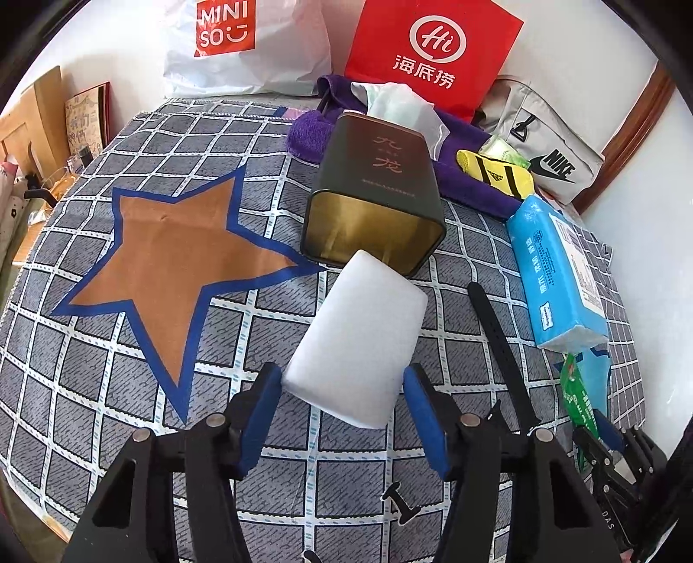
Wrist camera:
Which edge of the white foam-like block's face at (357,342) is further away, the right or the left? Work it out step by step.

Normal (right, down, forward): x=0.30, y=-0.42, z=-0.86
Result: The right edge.

